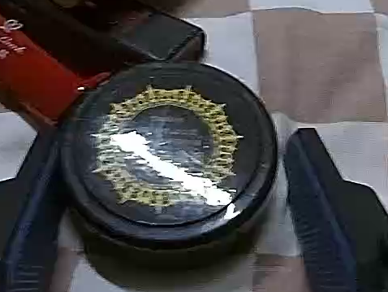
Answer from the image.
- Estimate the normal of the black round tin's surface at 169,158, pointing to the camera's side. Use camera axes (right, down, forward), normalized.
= [-0.01, -0.46, -0.89]
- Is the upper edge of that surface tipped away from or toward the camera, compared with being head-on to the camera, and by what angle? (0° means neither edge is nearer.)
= away by 26 deg
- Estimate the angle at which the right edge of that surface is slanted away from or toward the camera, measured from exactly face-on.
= toward by 3 deg
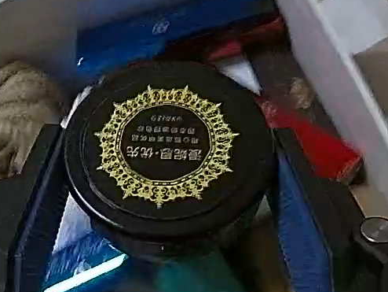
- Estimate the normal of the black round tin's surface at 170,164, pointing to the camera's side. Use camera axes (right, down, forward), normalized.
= [0.11, -0.41, -0.90]
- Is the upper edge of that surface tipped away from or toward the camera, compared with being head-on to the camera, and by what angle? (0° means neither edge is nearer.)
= away by 22 deg
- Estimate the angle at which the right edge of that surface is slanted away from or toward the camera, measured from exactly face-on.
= away by 4 deg
